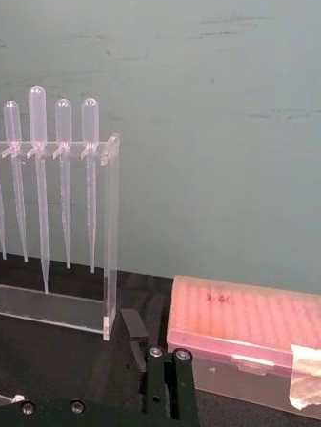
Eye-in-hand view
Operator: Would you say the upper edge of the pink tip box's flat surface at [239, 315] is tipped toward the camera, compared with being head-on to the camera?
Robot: no
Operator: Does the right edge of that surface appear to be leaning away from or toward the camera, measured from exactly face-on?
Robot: away
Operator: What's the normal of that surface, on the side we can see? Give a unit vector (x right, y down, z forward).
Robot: [0.09, -0.88, -0.46]
